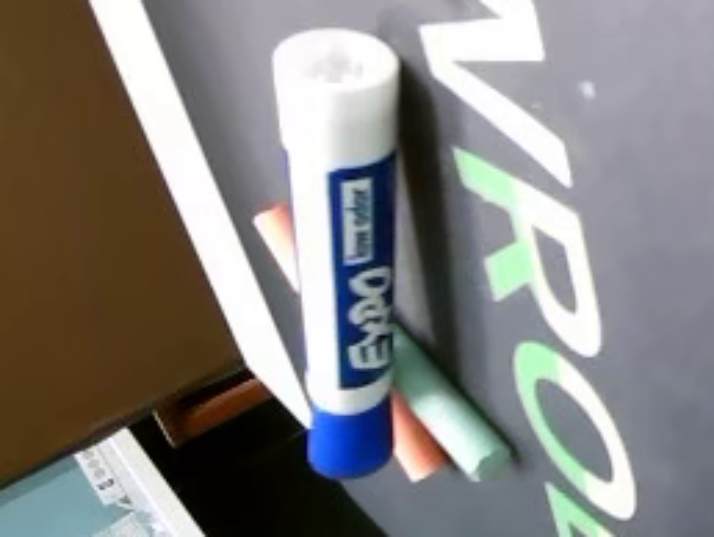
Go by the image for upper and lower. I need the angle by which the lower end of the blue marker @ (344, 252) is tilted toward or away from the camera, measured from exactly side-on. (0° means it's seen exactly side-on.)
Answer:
49° away from the camera
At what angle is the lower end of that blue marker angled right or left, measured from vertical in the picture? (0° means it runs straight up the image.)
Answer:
3° right
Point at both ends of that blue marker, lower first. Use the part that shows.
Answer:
(356, 476) and (333, 32)
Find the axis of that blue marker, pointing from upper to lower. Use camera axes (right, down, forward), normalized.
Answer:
x=0.04, y=0.68, z=0.73
